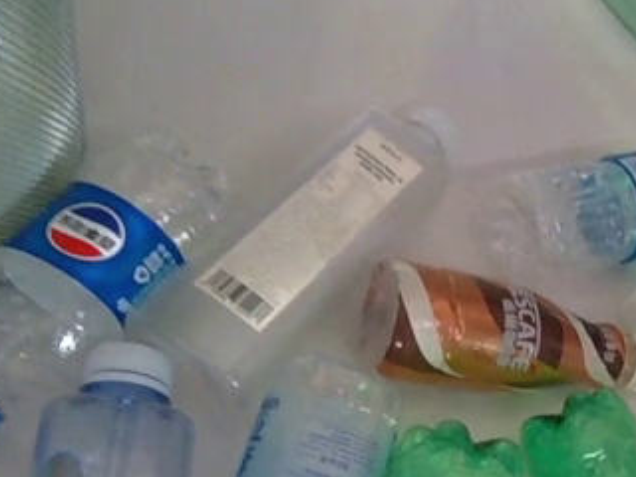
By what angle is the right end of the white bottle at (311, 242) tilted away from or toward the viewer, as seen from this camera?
away by 32°
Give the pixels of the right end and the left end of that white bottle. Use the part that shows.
(440, 119) and (179, 371)
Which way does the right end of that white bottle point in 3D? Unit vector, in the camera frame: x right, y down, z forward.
x=0.61, y=-0.60, z=0.52
